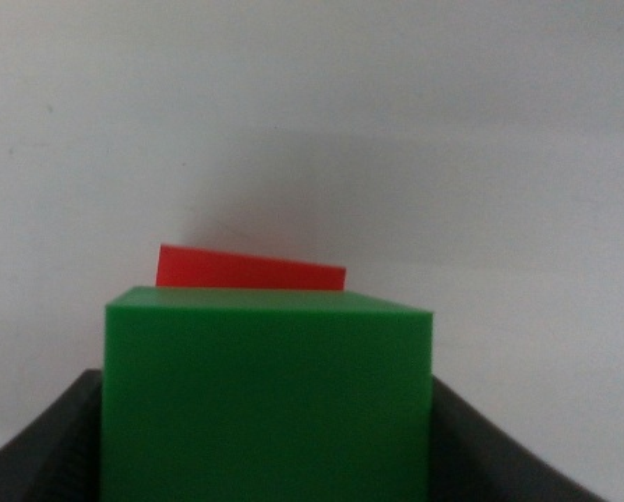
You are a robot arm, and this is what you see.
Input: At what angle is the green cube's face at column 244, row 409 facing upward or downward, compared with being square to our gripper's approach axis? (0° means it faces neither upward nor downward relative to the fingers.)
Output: 26 degrees upward
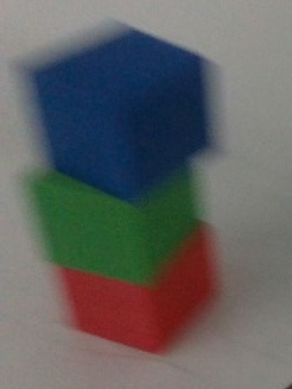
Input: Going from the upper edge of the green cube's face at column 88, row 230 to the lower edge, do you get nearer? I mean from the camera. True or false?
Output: false
